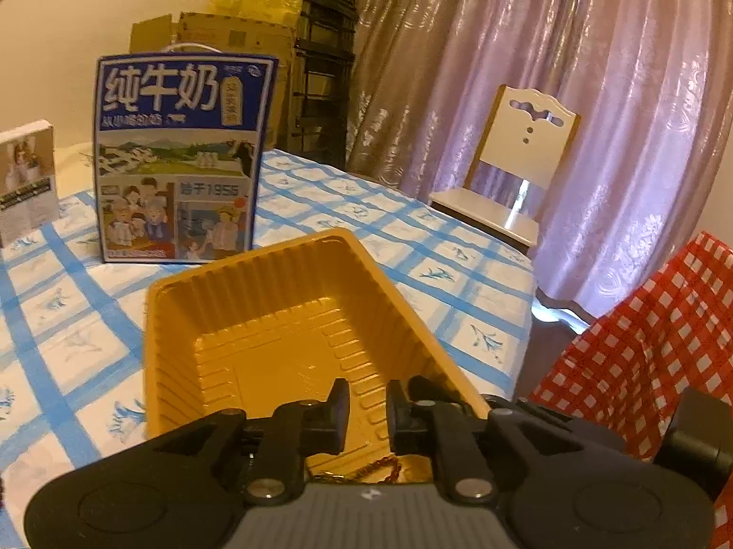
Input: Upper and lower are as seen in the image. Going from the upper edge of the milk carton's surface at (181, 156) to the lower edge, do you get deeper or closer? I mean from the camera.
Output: deeper
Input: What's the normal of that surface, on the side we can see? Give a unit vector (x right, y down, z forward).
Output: [0.28, 0.53, -0.80]
